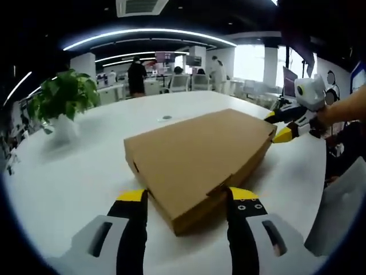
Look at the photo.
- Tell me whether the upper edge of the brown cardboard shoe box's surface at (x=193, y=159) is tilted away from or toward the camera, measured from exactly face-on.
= away
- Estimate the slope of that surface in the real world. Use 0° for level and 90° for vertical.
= 3 deg
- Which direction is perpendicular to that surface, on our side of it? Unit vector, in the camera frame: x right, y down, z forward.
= [0.02, -0.84, -0.54]
